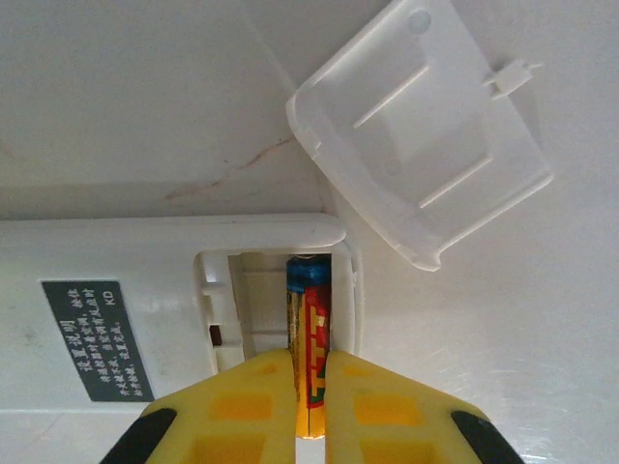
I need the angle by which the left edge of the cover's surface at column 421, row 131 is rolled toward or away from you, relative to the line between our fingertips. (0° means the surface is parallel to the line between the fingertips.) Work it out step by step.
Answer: Normal (right, down, forward): x=-0.04, y=0.50, z=-0.87
Line between the fingertips: x=1.00, y=0.01, z=0.00
Result: away by 2°
